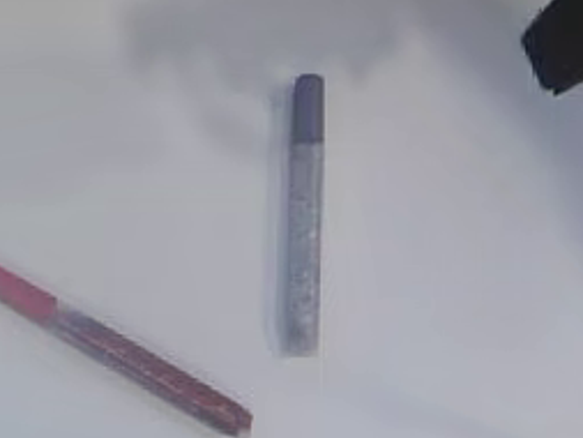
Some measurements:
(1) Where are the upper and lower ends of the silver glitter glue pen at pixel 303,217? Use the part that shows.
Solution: 308,74 and 299,356
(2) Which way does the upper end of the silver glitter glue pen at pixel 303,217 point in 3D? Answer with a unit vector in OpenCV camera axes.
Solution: x=0.02, y=-0.96, z=0.28
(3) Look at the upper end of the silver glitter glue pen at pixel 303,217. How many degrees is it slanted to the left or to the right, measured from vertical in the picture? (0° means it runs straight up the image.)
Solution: Right by 2 degrees.
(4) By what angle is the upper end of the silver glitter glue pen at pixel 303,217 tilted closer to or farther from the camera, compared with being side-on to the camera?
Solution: Farther by 16 degrees.
